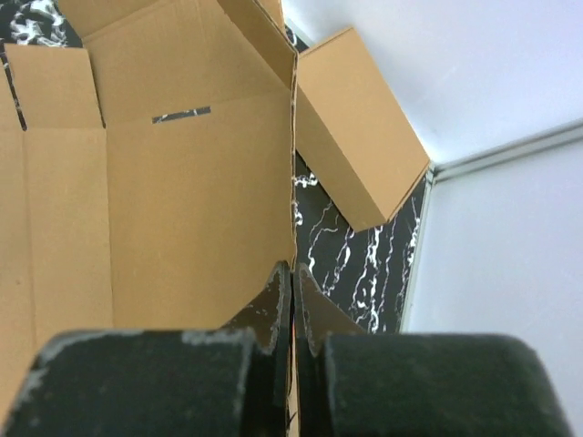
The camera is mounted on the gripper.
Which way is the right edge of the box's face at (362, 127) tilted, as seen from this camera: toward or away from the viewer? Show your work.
Normal (right, down, forward): (0.58, -0.19, -0.79)
Result: Away
